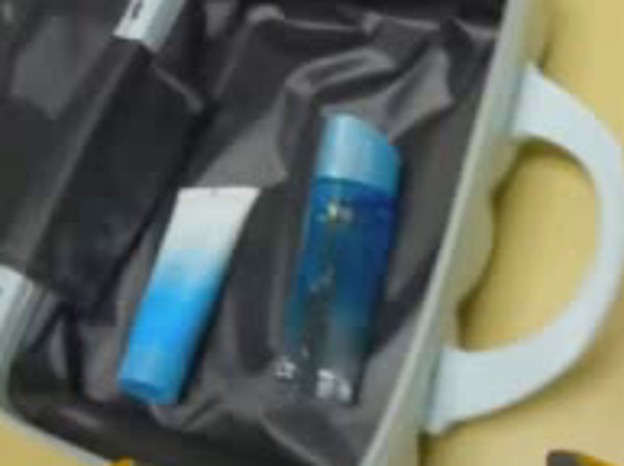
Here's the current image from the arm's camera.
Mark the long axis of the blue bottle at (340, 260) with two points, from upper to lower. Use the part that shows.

(365, 119) and (314, 402)

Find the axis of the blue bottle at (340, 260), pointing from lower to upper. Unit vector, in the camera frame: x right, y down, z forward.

(0.16, -0.95, 0.27)

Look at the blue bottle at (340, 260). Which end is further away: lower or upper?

Upper.

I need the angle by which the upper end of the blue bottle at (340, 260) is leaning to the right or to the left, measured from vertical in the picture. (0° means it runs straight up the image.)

10° right.

